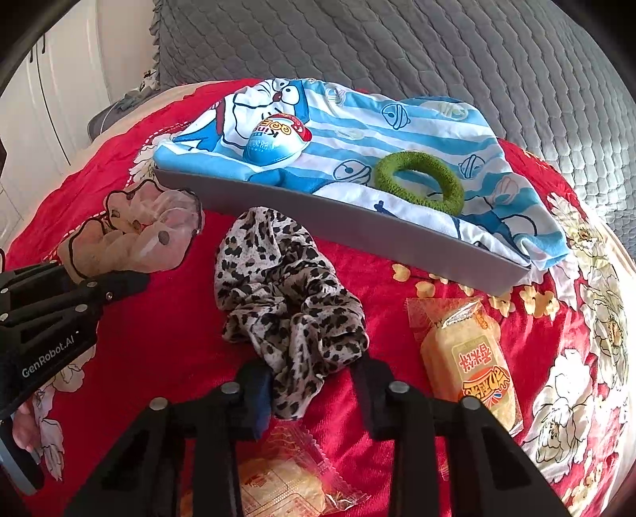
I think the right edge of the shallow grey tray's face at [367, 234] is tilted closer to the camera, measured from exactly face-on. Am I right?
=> yes
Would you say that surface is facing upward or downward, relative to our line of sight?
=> down
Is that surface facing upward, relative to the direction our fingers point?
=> no
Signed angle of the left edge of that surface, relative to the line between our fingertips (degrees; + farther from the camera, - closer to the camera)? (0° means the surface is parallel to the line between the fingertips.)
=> 19
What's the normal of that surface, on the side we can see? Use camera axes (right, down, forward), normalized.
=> x=-0.32, y=0.74, z=-0.59
